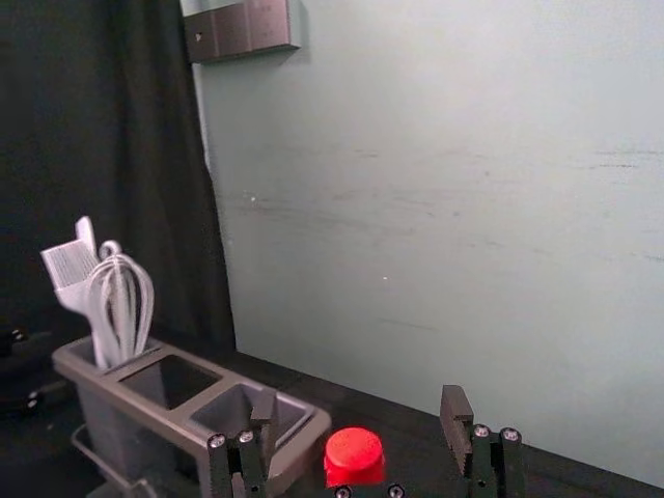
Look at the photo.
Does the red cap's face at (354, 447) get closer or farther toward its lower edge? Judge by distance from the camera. Closer
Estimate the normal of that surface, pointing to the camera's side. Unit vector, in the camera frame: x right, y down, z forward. x=-0.07, y=-0.91, z=-0.41
